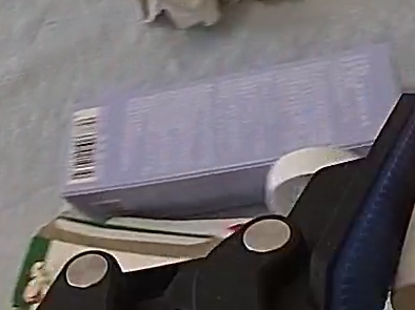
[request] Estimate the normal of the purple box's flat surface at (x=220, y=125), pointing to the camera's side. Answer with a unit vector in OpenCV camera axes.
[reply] [-0.39, -0.44, -0.81]
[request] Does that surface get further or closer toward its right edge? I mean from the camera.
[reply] Closer.
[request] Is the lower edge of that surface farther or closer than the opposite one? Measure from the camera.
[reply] Closer.
